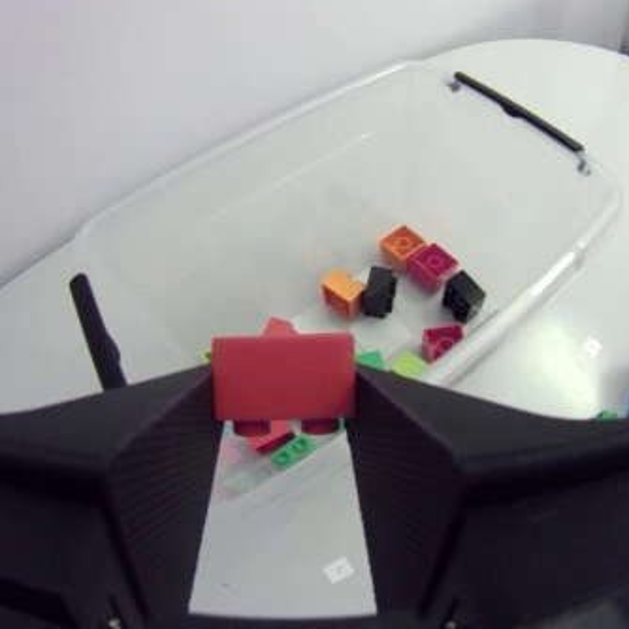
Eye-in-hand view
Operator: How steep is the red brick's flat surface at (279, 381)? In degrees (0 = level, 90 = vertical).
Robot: 30 degrees.
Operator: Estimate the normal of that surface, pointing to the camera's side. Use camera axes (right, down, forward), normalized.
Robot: x=0.06, y=-0.02, z=-1.00
